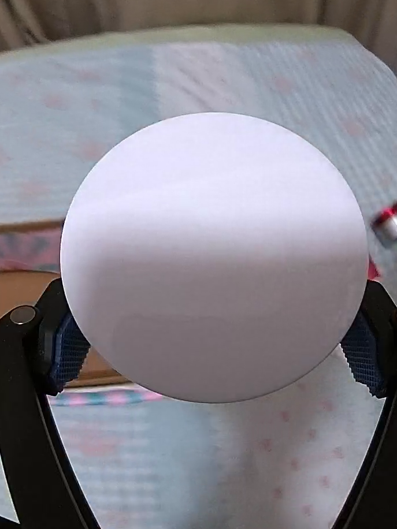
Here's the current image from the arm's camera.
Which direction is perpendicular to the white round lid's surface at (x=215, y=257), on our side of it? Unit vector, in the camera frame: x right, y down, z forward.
[-0.06, -0.01, -1.00]
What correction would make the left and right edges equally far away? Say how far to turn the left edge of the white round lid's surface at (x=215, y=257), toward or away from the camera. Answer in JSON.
{"turn": "none", "degrees": 0}
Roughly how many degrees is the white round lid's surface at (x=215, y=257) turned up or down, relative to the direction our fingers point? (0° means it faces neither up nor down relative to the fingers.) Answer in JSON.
{"direction": "up", "degrees": 33}
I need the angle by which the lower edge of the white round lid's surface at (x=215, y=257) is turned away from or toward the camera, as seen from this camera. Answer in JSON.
{"direction": "toward", "degrees": 2}
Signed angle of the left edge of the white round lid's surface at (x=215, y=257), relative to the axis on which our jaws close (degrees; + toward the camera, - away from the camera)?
-1
